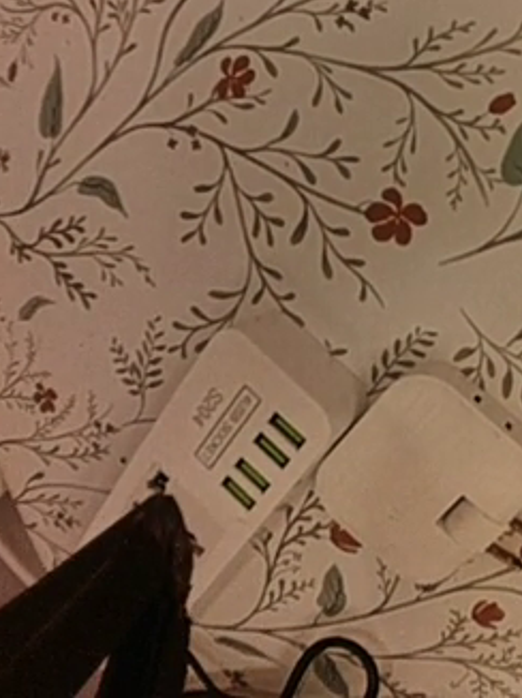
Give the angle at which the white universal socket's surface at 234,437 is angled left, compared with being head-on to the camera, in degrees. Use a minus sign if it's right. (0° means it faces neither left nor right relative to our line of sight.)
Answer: 32
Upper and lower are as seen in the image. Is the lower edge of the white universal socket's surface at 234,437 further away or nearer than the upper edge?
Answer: Further away
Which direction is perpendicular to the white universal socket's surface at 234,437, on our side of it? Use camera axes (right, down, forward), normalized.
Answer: (-0.48, 0.22, -0.85)
